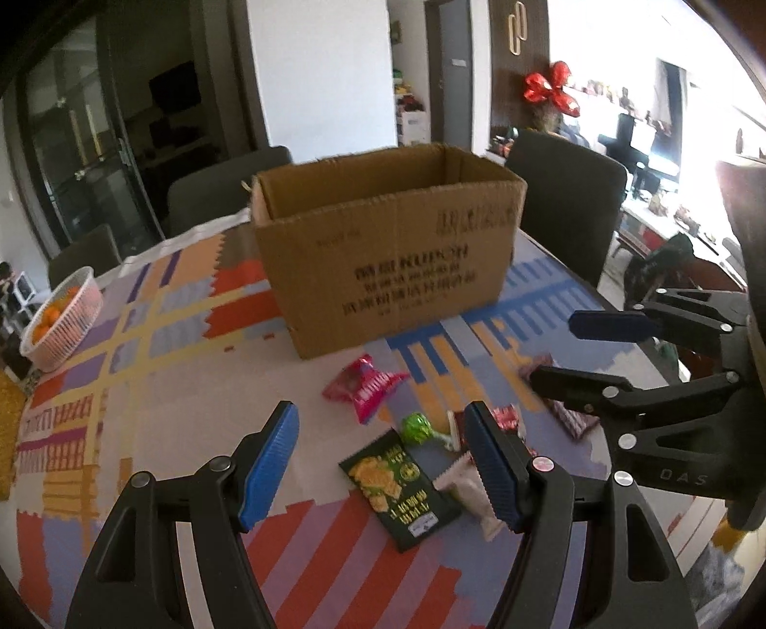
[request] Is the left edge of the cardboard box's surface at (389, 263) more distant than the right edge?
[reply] no
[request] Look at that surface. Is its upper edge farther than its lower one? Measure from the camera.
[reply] no
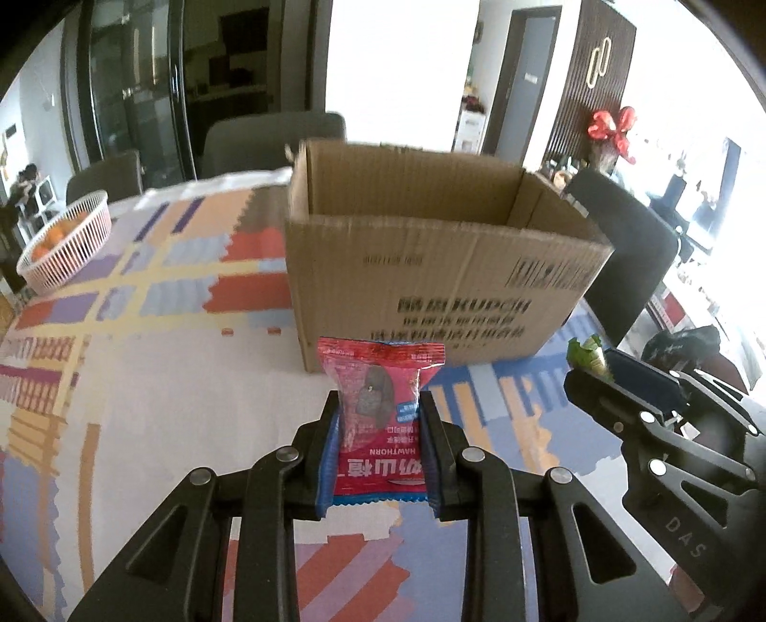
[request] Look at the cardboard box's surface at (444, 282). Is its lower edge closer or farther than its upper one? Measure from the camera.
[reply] farther
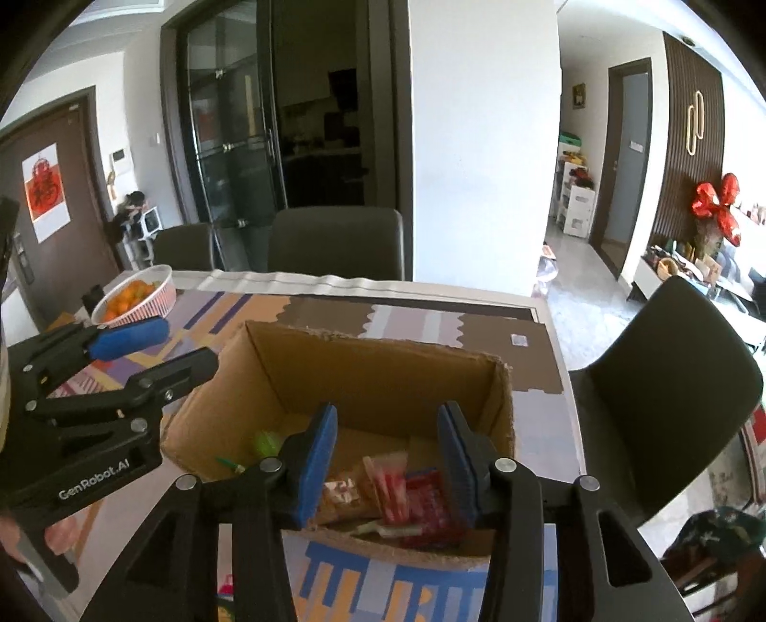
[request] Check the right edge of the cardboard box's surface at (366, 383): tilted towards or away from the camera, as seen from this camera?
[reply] towards the camera
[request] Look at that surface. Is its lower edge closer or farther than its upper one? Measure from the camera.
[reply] farther
